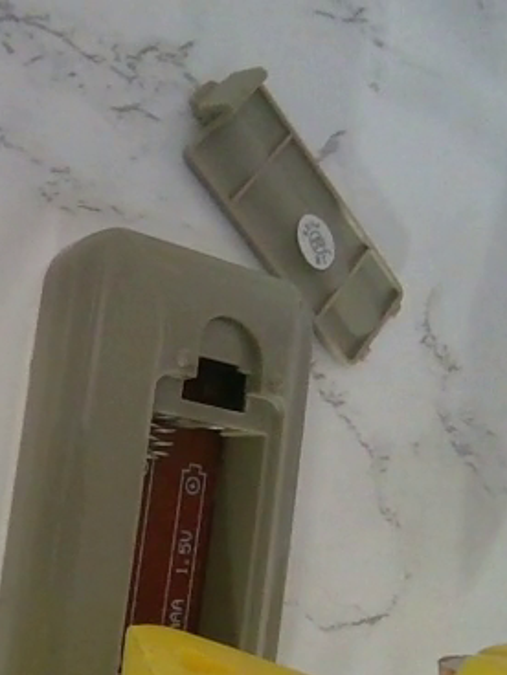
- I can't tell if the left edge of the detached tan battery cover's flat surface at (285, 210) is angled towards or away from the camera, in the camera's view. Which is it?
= towards the camera
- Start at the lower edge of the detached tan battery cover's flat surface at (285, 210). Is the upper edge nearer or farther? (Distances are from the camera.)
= farther
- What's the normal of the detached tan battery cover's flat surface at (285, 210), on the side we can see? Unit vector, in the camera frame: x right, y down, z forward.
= (0.67, -0.13, -0.73)
